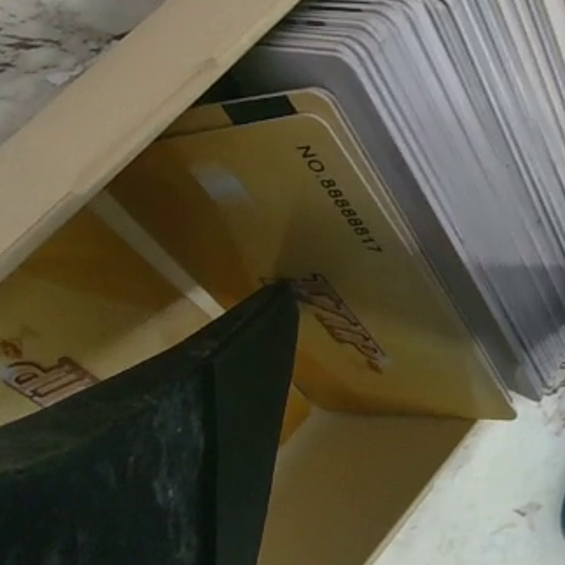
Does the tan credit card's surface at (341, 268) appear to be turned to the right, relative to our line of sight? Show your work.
Normal (right, down, forward): x=-0.50, y=0.76, z=-0.42
Result: Nope
